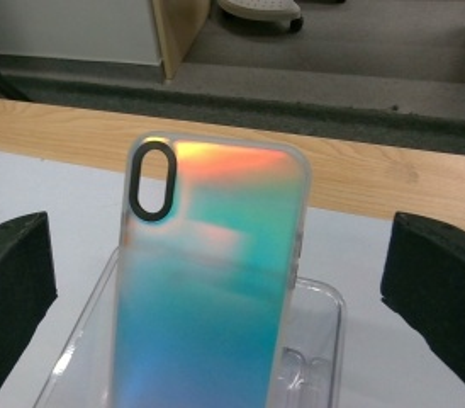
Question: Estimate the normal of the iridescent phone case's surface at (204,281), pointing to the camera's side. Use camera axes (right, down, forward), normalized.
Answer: [-0.14, 0.10, -0.98]

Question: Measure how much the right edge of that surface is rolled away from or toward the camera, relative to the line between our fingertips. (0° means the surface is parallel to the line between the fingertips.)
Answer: 16 deg toward the camera.

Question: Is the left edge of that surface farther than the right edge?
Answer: Yes.

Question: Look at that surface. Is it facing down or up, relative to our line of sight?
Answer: Down.

